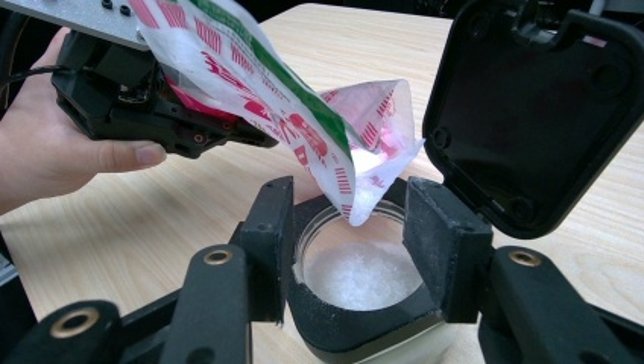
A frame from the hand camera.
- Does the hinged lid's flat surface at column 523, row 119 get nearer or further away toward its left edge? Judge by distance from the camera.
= further away
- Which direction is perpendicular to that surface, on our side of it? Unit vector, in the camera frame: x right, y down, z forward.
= [-0.94, 0.17, -0.28]
